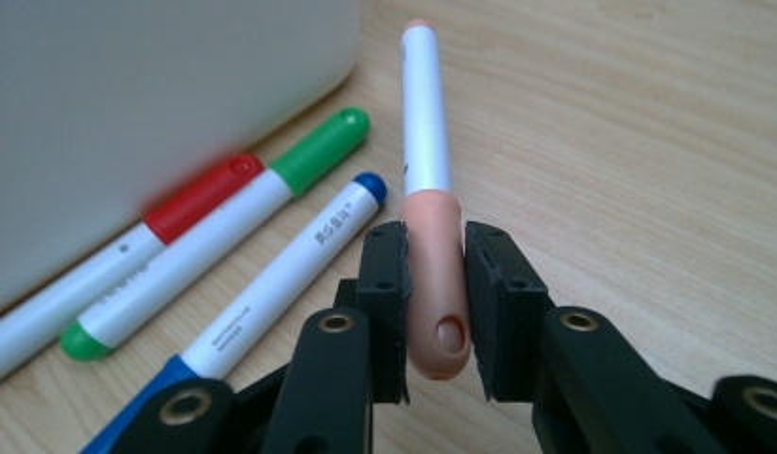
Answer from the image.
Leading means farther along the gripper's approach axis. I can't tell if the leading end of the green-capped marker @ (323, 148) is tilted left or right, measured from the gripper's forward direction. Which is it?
right
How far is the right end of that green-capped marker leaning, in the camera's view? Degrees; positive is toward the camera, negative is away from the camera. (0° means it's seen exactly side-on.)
-20
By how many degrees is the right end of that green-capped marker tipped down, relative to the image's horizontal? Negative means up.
-39
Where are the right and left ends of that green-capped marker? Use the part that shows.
(365, 114) and (282, 181)
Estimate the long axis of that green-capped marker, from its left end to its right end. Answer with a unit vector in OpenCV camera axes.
[0.67, -0.66, 0.33]
